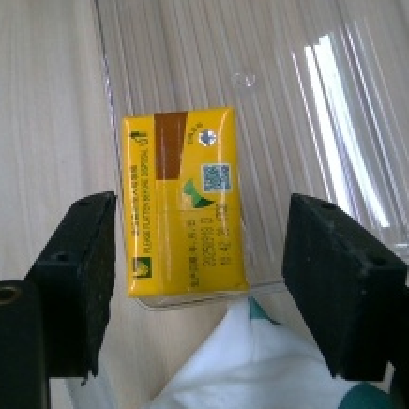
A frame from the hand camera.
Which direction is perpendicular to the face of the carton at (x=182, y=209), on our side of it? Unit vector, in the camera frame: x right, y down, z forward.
[0.00, -0.17, -0.99]

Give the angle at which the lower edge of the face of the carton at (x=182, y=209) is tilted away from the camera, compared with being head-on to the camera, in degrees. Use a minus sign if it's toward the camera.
-9

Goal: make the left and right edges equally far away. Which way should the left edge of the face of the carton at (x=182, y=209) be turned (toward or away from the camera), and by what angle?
turn it toward the camera by 3 degrees

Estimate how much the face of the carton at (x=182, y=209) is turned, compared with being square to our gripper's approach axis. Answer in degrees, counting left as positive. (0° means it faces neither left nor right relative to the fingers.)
8

